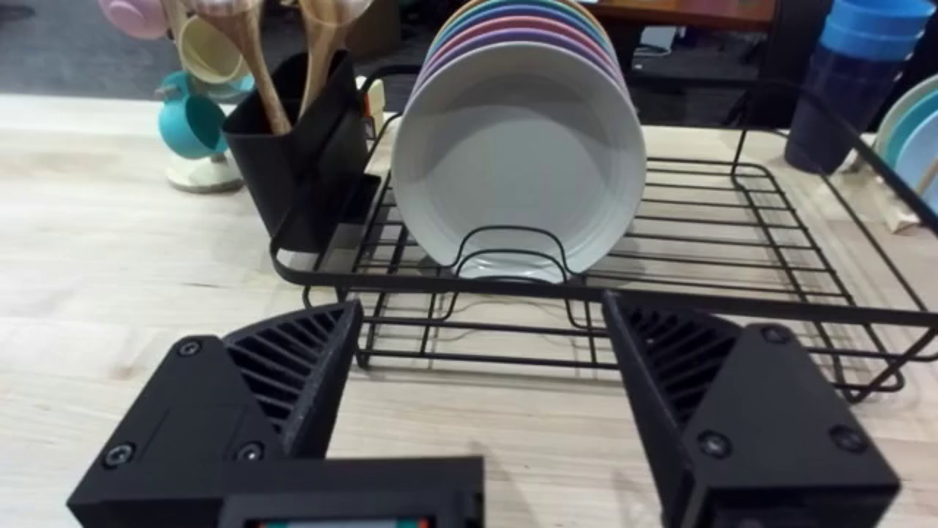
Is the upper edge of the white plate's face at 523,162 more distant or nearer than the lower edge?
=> nearer
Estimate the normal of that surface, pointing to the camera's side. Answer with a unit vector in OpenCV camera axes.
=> (-0.09, 0.40, -0.91)
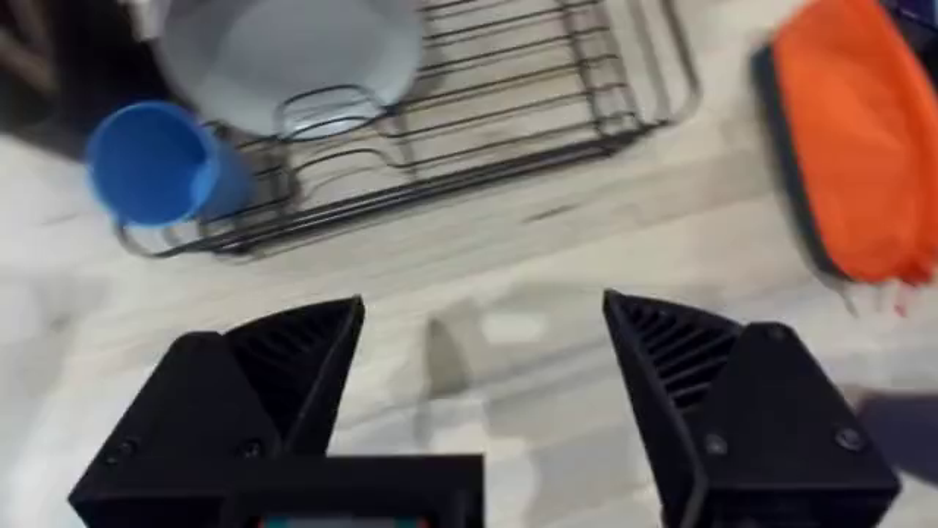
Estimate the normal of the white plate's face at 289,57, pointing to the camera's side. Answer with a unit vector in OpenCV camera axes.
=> (0.25, 0.85, -0.46)
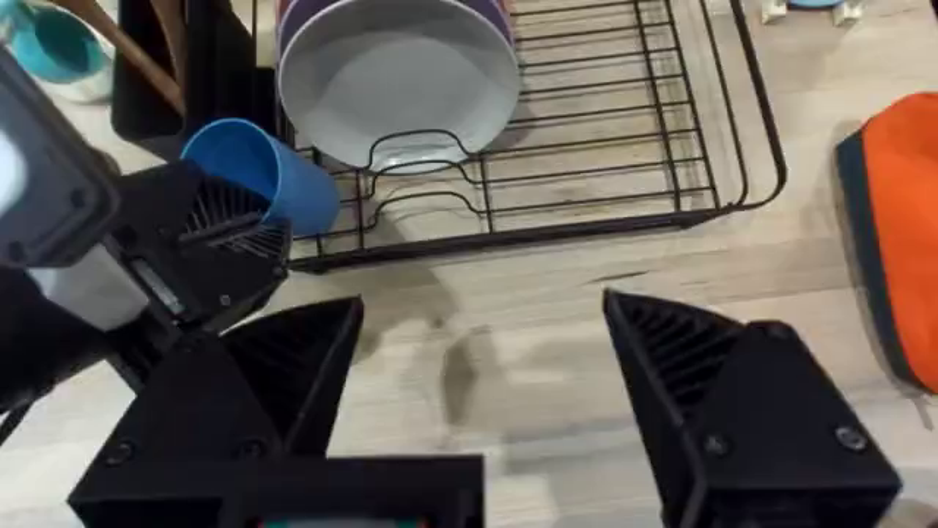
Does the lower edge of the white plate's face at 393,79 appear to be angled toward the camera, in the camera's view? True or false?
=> false
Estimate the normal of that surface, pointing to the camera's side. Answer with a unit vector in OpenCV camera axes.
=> (0.10, 0.85, -0.51)
